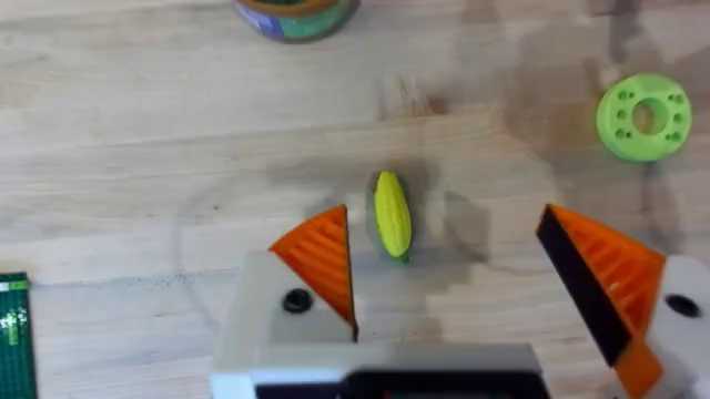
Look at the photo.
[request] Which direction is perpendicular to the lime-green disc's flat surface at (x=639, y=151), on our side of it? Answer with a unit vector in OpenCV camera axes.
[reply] x=0.02, y=0.01, z=-1.00
